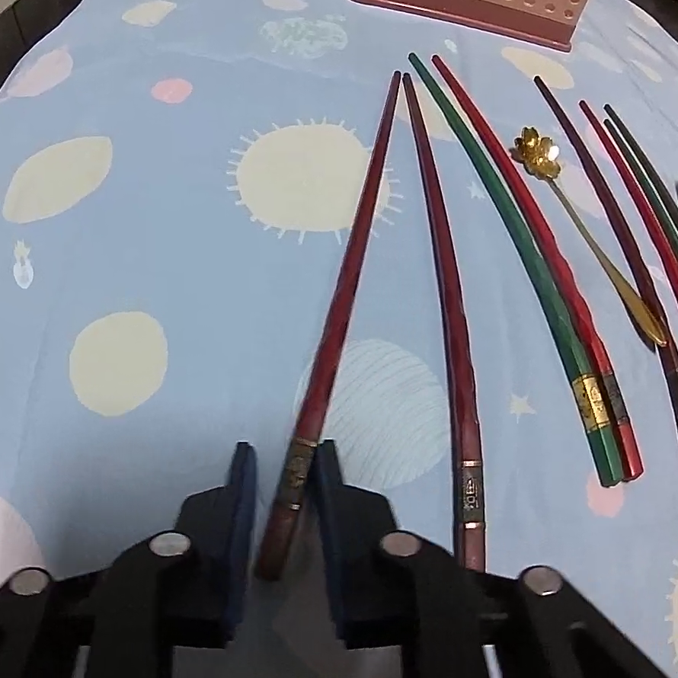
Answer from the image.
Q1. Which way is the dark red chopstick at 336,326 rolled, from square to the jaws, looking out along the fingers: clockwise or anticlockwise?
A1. clockwise

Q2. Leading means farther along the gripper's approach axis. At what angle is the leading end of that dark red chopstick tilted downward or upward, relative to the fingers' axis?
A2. up by 47 deg

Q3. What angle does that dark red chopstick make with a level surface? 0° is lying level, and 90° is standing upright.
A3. 1 deg

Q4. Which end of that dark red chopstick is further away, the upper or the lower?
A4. upper

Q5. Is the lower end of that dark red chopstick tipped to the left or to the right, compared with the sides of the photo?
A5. left

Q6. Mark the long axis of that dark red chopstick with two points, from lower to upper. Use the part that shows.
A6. 264,579 and 396,71

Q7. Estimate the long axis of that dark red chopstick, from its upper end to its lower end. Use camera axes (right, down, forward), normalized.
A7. (-0.22, 0.85, -0.47)

